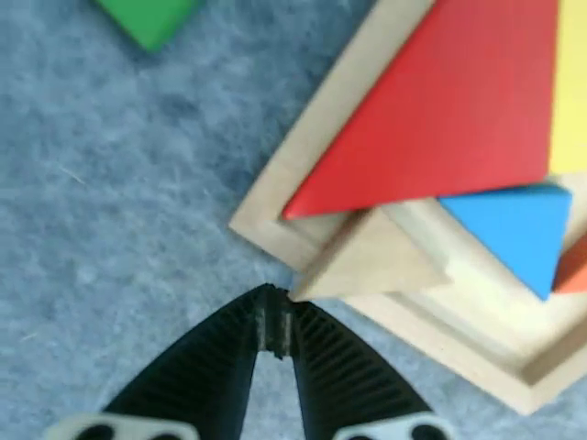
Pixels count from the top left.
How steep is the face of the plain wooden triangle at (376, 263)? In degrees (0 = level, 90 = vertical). 11 deg
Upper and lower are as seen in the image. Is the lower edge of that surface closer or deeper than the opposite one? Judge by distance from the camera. Deeper
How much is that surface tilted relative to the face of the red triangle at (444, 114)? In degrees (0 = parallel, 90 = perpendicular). 11 deg
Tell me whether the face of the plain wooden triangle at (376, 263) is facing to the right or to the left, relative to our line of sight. To the right
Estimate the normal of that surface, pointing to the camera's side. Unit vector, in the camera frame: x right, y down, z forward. (0.14, 0.39, -0.91)
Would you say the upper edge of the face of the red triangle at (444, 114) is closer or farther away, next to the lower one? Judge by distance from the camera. Closer
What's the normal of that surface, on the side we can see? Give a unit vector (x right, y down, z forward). (-0.06, 0.41, -0.91)
